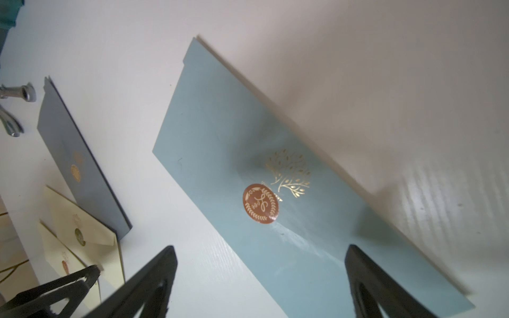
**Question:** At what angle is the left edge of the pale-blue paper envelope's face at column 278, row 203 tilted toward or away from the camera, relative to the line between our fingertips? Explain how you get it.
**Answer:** Normal (right, down, forward): (-0.42, 0.21, -0.88)
Line between the fingertips: (1.00, 0.01, -0.03)
Result: Away from the camera by 23 deg

